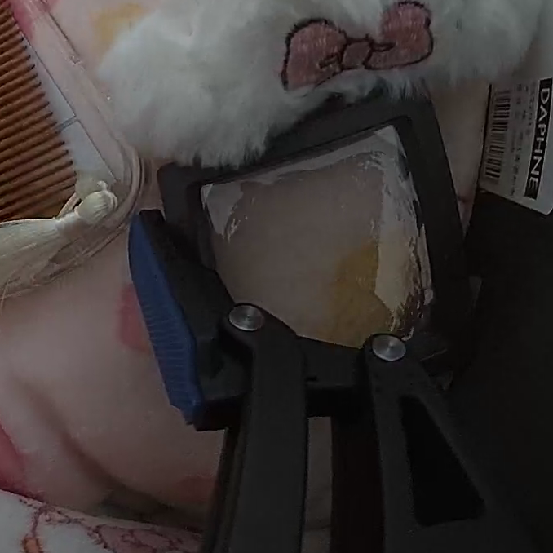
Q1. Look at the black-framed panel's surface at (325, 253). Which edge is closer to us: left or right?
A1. left

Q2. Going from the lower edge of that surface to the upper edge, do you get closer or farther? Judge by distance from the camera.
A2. closer

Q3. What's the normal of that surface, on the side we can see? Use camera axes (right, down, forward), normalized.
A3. (0.13, 0.26, -0.96)

